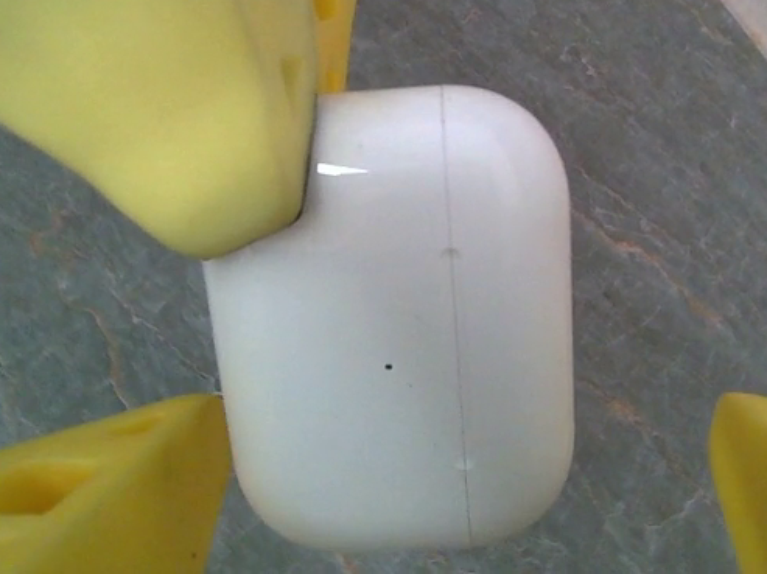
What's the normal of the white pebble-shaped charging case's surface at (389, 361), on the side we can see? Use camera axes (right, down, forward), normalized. [-0.11, 0.28, -0.95]
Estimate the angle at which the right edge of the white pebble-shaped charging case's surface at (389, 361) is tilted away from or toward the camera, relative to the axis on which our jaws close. 1 deg away
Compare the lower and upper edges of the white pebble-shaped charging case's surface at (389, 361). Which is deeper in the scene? Lower
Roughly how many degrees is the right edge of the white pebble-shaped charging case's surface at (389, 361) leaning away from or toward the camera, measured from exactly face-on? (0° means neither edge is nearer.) 6 deg toward
